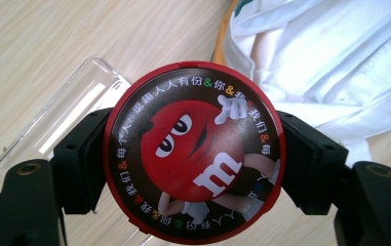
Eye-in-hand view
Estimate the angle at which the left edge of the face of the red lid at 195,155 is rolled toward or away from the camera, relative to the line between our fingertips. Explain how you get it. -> Normal (right, down, forward): x=0.05, y=0.07, z=-1.00
Line between the fingertips: x=1.00, y=0.00, z=0.10
Result: away by 3°
